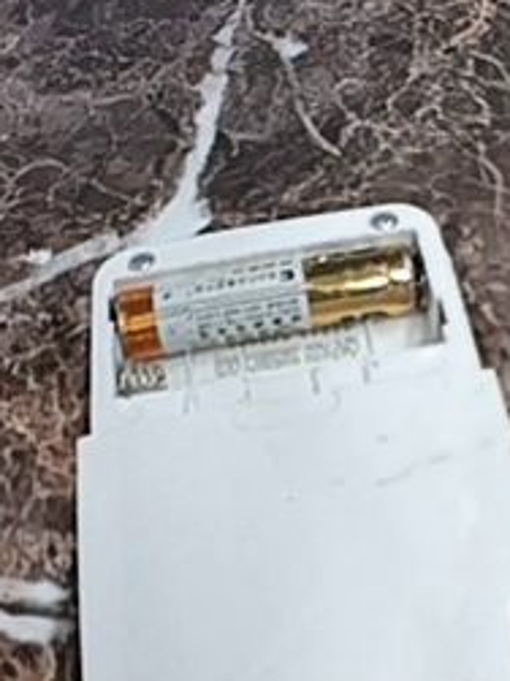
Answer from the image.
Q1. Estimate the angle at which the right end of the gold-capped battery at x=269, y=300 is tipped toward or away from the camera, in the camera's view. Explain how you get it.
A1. Ends: right x=421, y=276; left x=117, y=329
Axis, left to right (right, down, forward): [0.98, -0.17, -0.05]
Result: 2 degrees toward the camera.

